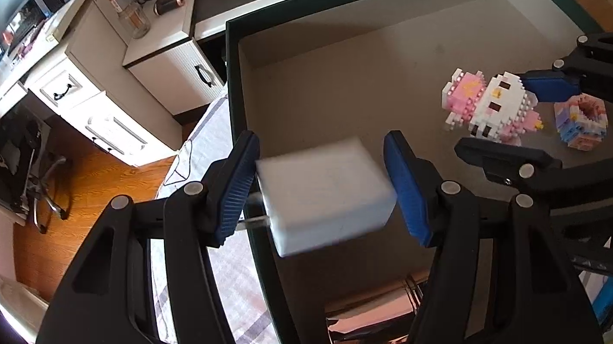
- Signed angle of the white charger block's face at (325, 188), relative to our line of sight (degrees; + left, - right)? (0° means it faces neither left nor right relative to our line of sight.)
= 7
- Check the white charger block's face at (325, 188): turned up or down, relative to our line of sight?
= up
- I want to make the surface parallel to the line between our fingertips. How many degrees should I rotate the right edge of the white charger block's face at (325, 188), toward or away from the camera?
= turn it away from the camera by 8 degrees
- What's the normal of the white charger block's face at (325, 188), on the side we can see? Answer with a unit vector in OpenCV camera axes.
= x=-0.16, y=-0.44, z=-0.88
